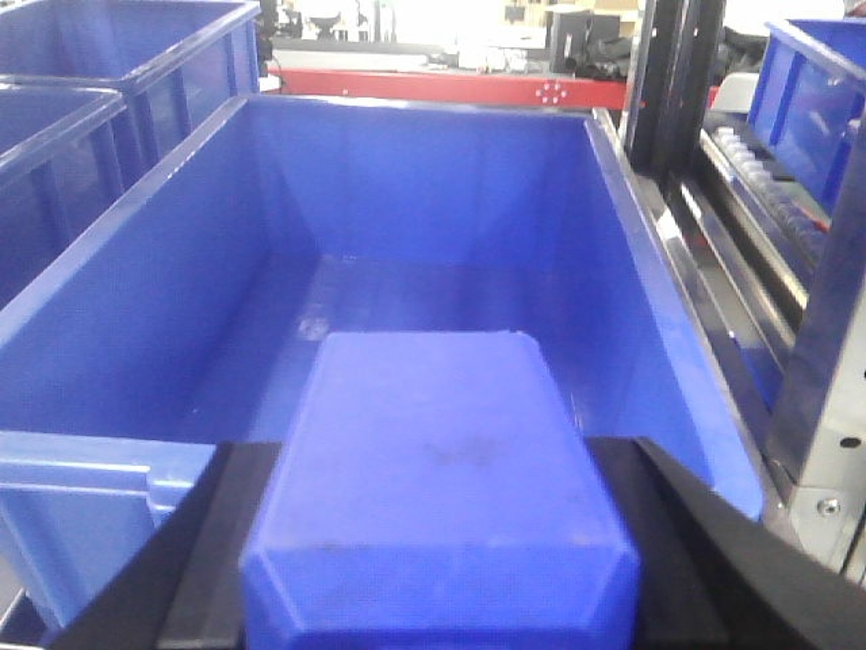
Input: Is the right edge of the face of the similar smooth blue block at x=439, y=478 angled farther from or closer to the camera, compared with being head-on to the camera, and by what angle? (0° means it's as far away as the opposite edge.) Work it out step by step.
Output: Normal (right, down, forward): [0.00, -0.91, -0.42]
Result: 1° farther
